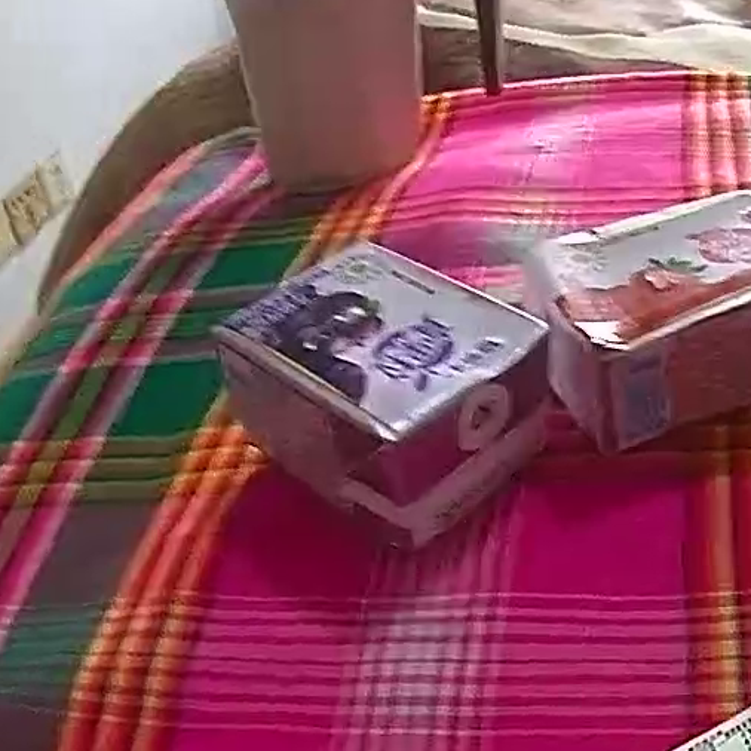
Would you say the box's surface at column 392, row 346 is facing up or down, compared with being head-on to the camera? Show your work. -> Normal (right, down, forward): x=-0.13, y=-0.79, z=-0.60
Result: up
